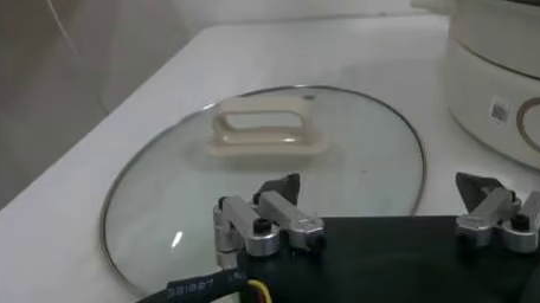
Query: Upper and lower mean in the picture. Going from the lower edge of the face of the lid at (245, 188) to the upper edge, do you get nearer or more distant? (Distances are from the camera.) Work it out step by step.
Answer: Normal (right, down, forward): [-0.19, -0.76, -0.62]
Result: More distant.
